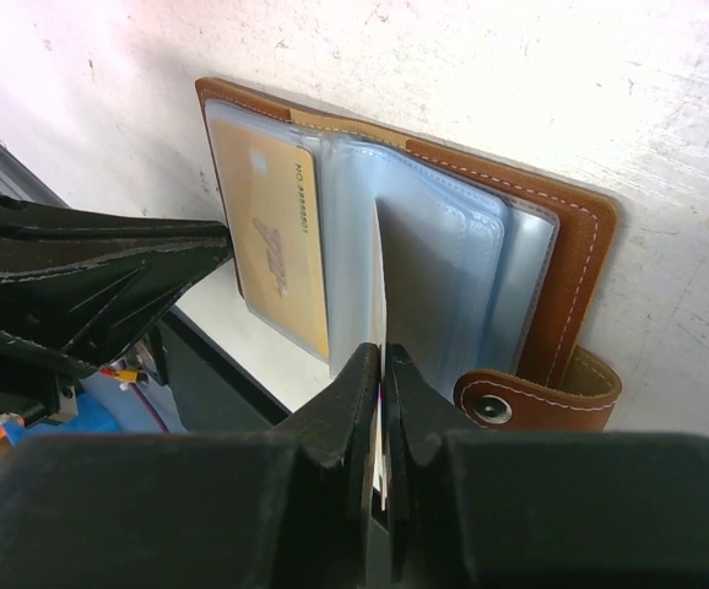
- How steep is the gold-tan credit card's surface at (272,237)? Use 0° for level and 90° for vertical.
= 2 deg
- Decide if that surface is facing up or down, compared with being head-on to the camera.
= down
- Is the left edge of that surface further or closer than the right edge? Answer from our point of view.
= further
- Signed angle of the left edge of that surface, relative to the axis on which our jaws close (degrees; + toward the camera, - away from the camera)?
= -42
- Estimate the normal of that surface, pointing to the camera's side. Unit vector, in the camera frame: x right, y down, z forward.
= [-0.71, 0.43, -0.56]
